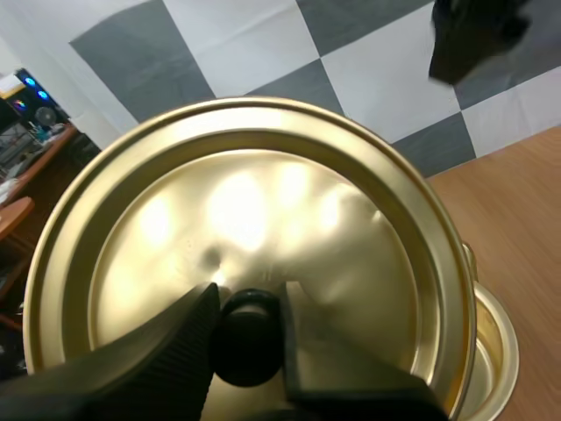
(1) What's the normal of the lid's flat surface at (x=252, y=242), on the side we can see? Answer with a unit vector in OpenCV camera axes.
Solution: (-0.04, -0.10, -0.99)
